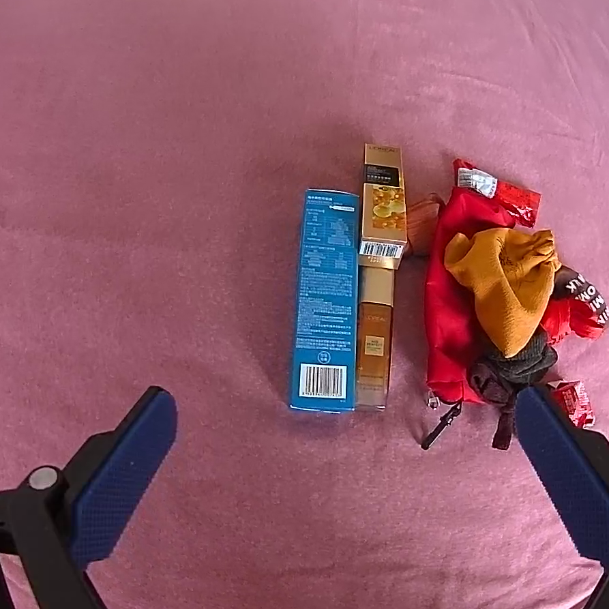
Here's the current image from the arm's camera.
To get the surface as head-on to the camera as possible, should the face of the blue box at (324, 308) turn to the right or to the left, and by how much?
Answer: Turn it 7 deg to the left
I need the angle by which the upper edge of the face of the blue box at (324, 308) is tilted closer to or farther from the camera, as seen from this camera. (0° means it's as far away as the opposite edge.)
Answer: 16 deg farther from the camera
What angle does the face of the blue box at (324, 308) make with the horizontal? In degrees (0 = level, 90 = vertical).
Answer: 2 deg
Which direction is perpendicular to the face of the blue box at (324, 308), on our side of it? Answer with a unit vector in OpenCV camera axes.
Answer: [0.07, -0.29, -0.95]
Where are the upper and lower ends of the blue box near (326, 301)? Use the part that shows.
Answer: (332, 190) and (321, 411)
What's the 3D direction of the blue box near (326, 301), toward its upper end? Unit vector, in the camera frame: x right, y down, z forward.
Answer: [0.06, -0.95, 0.29]
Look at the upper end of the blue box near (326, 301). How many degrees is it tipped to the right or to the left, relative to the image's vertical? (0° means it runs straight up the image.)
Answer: 3 deg to the right
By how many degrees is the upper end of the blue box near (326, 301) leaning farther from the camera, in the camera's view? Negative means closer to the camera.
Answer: 19
